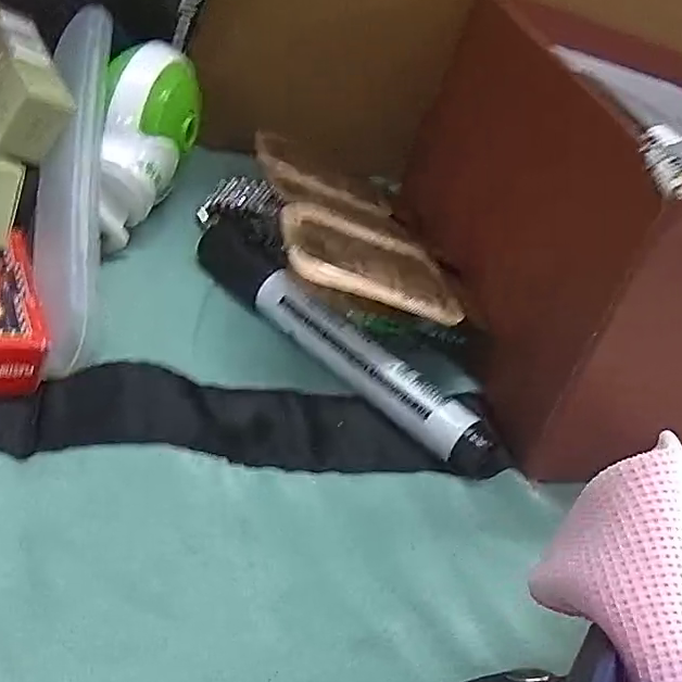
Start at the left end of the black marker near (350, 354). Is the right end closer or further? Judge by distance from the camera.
Closer.
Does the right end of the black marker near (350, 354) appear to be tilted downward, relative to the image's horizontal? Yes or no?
Yes.
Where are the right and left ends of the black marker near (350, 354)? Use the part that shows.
(503, 470) and (201, 235)
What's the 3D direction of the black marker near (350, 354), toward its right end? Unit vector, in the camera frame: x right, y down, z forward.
x=0.71, y=0.54, z=-0.45
